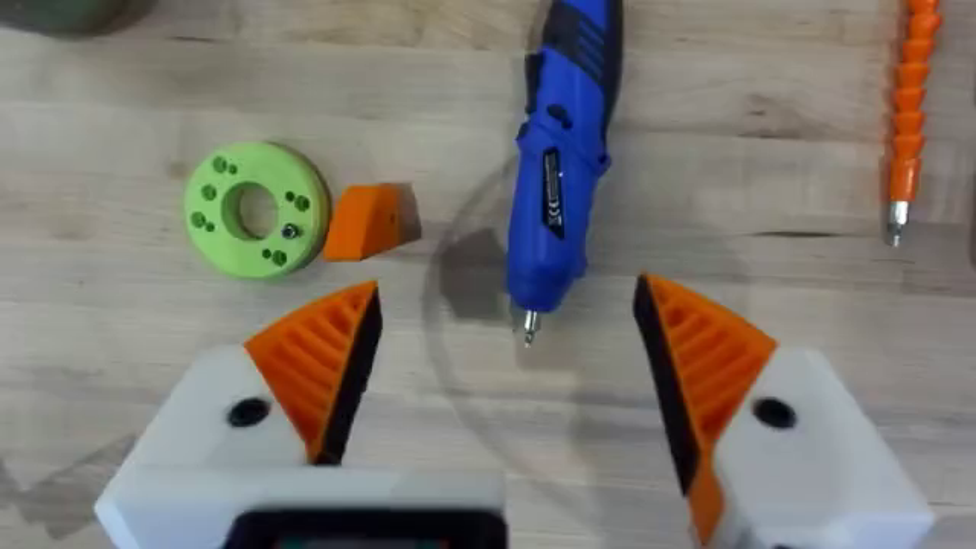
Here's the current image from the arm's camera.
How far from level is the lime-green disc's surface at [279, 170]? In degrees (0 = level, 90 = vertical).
0°
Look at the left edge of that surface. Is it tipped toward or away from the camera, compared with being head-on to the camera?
away from the camera
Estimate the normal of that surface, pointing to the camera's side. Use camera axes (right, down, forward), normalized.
[-0.07, 0.13, -0.99]
